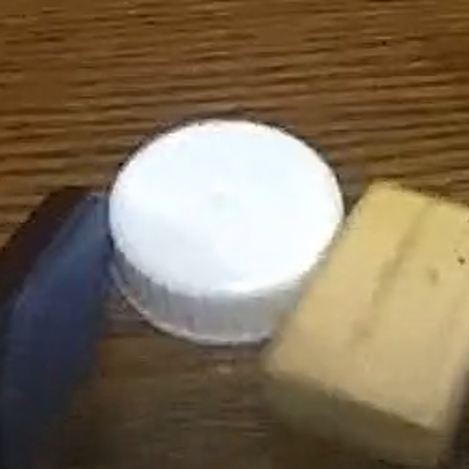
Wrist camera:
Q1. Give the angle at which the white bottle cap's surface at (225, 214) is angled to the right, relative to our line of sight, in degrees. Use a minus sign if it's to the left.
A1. -5

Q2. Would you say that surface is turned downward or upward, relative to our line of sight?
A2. Up

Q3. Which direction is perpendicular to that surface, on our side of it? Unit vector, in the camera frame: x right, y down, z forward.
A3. (-0.07, -0.54, -0.84)

